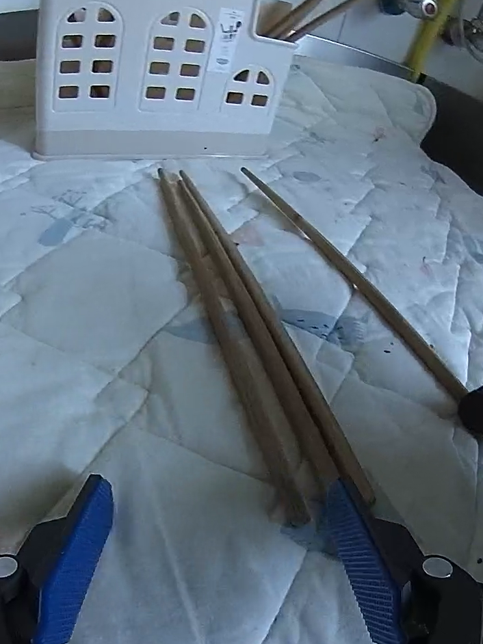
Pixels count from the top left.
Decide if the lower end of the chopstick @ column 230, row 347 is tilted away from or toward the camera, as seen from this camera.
toward
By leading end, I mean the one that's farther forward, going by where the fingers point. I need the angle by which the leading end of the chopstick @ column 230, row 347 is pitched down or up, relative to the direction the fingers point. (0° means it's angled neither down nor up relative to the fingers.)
39 degrees up
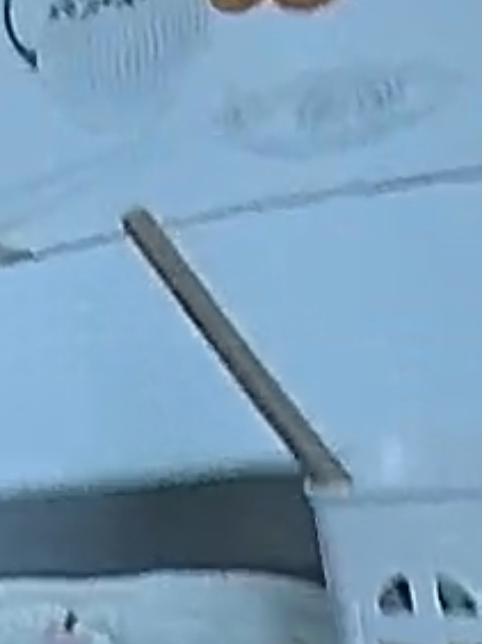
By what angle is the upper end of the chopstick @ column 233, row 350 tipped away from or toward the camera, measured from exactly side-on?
3 degrees toward
